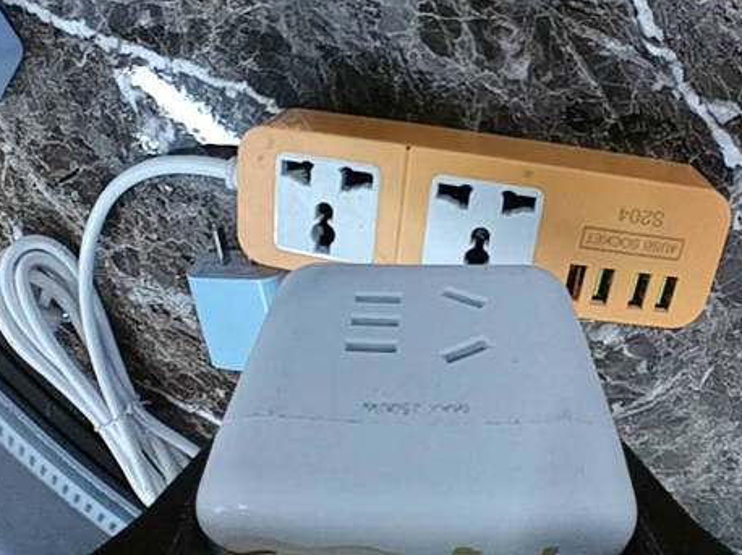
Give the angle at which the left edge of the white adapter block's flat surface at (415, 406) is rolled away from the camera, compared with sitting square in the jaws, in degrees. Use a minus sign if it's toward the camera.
-1
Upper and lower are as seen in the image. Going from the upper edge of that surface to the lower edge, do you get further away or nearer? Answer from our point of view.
nearer
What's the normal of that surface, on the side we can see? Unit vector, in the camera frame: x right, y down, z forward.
x=-0.03, y=-0.81, z=-0.58
